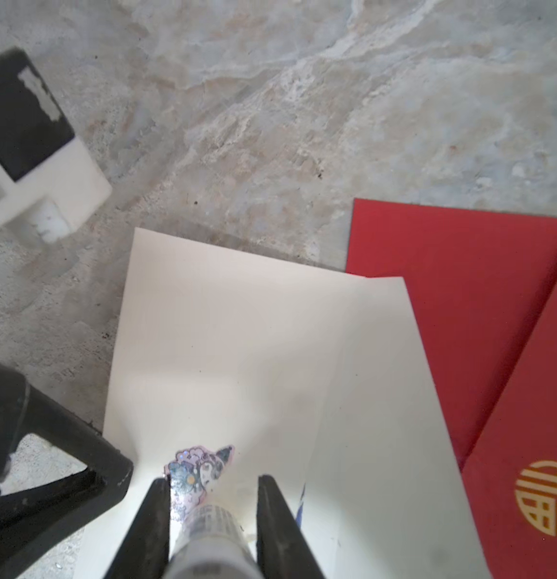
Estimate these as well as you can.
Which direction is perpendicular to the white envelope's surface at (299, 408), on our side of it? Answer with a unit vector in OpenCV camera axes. x=0.10, y=-0.26, z=-0.96
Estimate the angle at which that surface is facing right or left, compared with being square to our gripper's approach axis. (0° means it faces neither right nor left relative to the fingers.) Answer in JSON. {"direction": "left", "degrees": 9}
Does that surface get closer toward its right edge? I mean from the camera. nope
